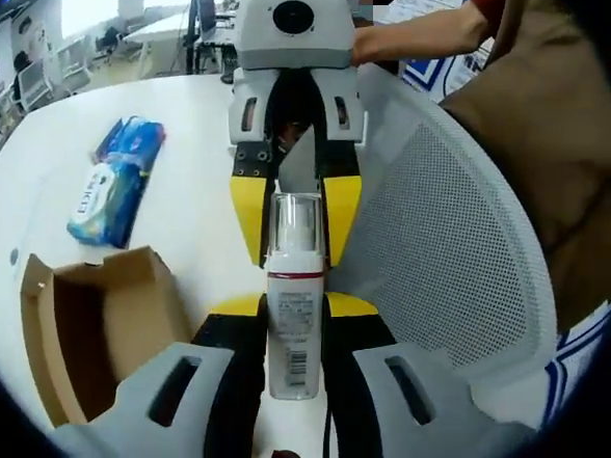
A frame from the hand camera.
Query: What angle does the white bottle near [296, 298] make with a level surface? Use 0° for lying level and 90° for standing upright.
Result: 27 deg
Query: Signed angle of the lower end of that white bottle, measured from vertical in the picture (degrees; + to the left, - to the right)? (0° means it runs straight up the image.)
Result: 1
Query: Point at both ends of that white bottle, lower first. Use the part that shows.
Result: [293, 399] and [297, 193]
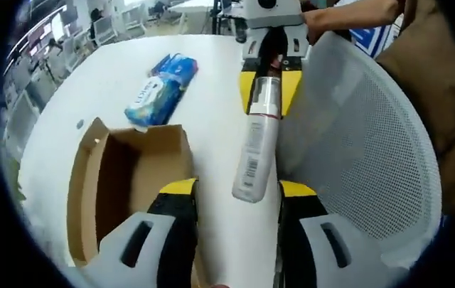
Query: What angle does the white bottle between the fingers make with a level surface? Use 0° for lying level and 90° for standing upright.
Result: 27 deg
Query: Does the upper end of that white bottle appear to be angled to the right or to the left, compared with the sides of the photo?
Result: to the right
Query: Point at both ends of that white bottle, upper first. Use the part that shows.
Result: [269, 76] and [247, 201]
